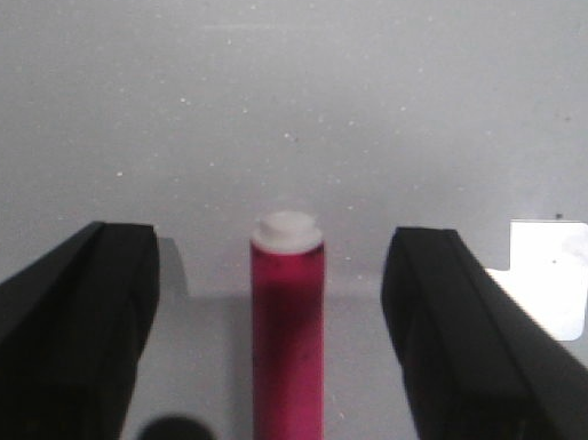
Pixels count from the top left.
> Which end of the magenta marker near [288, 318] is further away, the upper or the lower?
Lower.
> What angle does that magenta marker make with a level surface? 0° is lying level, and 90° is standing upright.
3°.
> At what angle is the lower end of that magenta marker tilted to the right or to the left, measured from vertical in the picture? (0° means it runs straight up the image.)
1° right.
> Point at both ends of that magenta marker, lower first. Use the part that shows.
[290, 439] and [287, 211]
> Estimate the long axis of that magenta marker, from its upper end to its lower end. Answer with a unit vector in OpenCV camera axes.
(0.01, 0.98, 0.22)
